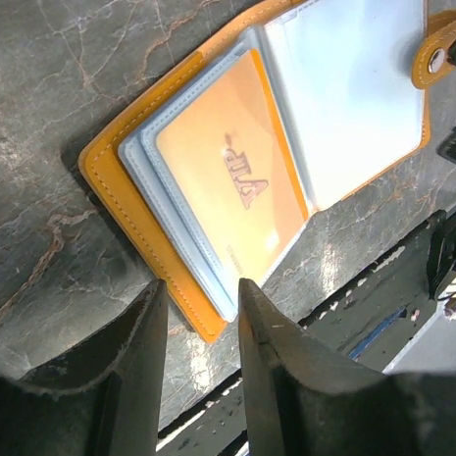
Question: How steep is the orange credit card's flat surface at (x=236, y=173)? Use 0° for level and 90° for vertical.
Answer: 2°.

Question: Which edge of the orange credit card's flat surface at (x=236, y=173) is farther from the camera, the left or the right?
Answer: Right.

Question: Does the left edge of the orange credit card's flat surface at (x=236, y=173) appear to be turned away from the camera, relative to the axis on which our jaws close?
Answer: Nope.

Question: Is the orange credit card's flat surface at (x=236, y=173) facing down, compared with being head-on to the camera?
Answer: Yep.

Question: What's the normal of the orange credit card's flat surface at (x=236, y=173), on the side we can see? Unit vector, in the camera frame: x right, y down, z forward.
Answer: (0.71, 0.25, -0.66)

